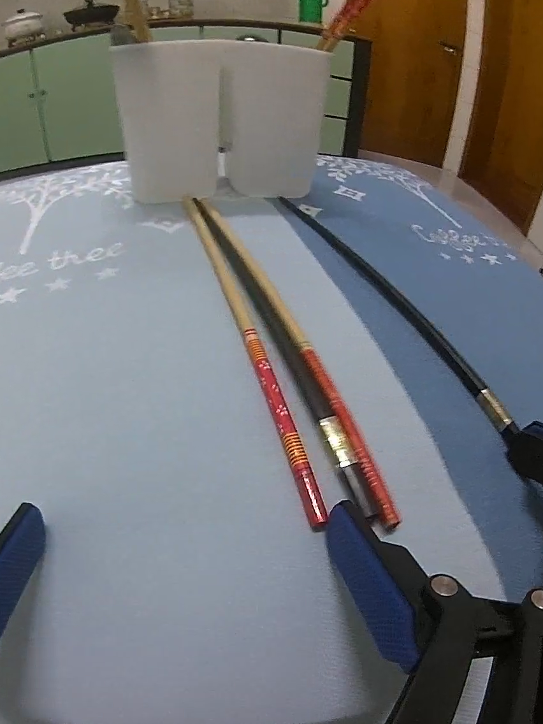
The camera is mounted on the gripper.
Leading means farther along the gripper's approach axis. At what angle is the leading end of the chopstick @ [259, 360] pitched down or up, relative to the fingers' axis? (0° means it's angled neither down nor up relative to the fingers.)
36 degrees up

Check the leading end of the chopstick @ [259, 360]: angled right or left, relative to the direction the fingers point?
left

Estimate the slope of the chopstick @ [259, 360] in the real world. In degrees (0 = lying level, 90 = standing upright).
0 degrees

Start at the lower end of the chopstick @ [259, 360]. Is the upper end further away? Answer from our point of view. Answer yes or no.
yes

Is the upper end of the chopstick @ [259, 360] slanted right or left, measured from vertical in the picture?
left

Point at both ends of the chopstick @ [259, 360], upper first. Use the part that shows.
[188, 198] and [320, 527]

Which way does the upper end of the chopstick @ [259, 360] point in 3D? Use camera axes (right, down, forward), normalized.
(-0.31, -0.72, 0.62)

